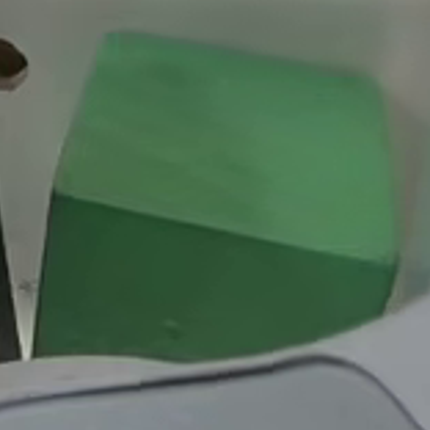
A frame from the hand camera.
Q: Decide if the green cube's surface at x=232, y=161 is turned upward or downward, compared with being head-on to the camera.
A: Up
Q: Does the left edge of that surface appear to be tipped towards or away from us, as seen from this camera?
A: Towards
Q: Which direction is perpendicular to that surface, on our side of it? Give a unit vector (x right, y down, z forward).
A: x=0.20, y=-0.76, z=-0.62
